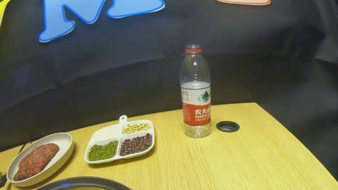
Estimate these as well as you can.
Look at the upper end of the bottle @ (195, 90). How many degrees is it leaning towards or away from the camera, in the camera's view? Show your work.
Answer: Ends: upper (190, 44); lower (198, 137)
Axis, lower to upper (right, down, forward): [-0.11, -0.99, -0.12]
Result: 6 deg towards
